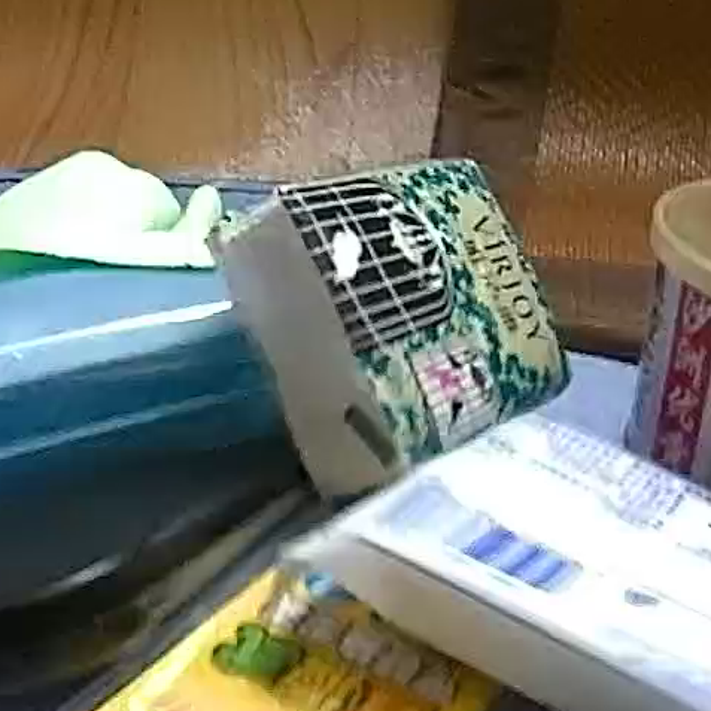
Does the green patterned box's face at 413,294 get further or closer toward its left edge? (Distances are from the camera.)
Closer

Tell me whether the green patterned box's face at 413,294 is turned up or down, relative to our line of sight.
Up

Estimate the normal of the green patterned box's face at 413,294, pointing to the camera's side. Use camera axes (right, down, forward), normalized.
[0.66, -0.41, -0.63]

